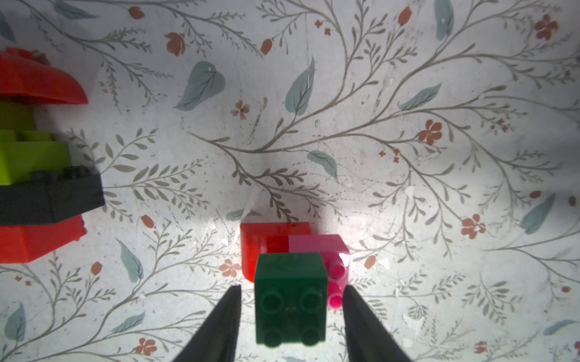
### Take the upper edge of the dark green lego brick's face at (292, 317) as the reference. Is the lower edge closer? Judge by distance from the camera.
no

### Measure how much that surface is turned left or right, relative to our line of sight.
6 degrees right

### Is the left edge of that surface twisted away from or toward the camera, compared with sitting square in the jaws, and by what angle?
4 degrees toward

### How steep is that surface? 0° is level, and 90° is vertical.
6 degrees

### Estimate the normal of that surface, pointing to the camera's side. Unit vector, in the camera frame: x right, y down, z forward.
[0.07, 0.09, -0.99]

